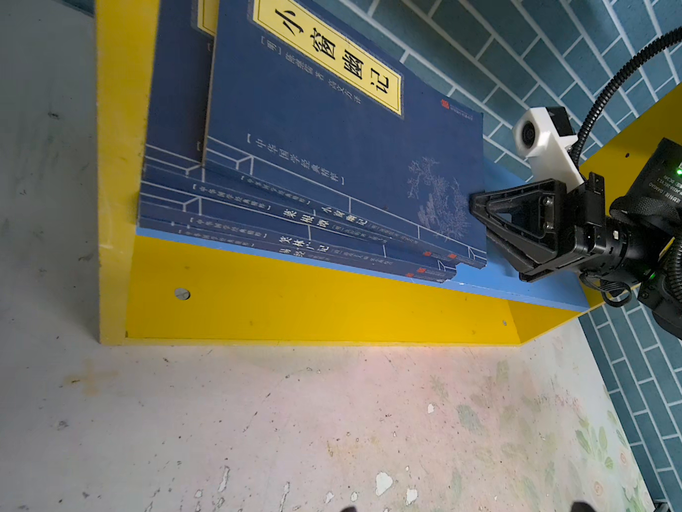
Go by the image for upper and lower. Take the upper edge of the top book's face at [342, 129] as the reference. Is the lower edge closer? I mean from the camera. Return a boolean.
True
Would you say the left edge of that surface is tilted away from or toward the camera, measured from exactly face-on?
Toward the camera.
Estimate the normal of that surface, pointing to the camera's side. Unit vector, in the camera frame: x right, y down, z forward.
x=0.44, y=-0.36, z=-0.82
